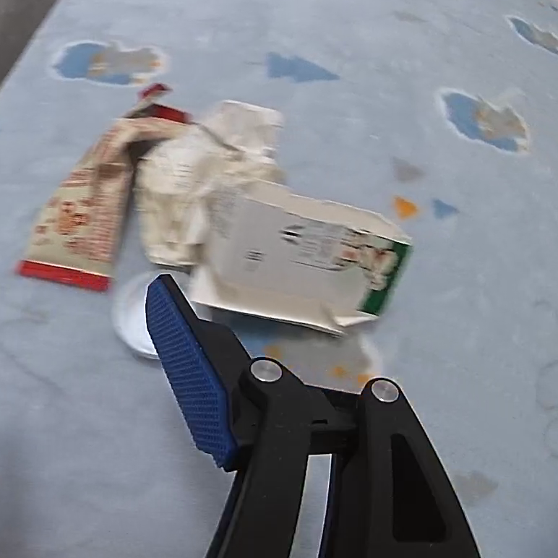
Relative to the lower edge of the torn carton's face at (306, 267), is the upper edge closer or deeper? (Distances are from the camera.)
closer
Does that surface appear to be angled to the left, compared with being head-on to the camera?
nope
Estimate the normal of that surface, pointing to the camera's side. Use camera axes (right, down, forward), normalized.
[0.12, 0.49, -0.86]
